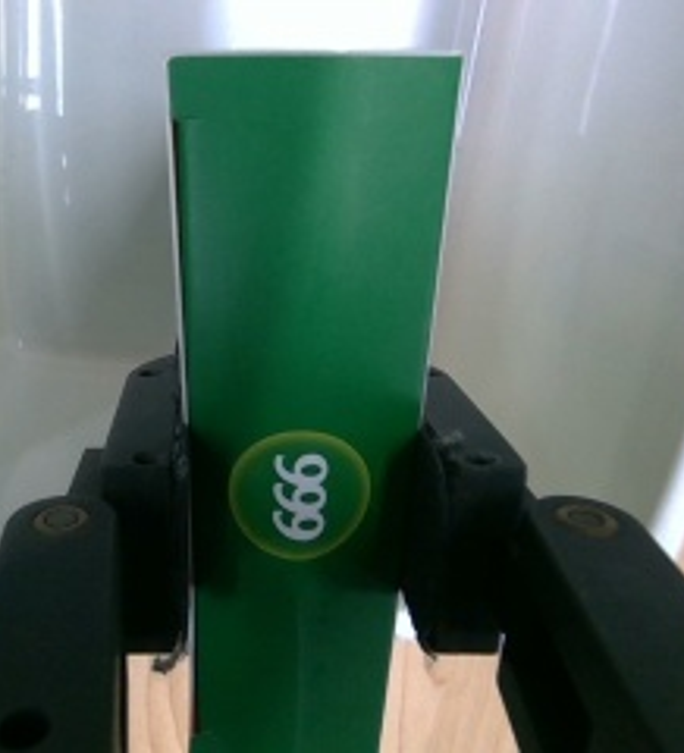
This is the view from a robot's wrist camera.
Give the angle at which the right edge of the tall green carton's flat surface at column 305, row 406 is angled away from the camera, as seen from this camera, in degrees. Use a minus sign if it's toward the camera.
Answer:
8
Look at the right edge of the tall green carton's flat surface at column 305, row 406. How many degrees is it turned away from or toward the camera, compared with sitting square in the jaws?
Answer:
1° away from the camera.
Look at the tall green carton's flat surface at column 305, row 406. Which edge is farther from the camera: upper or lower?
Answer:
The lower edge.
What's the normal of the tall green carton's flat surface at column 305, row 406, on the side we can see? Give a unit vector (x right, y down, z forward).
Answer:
[0.18, 0.29, -0.94]
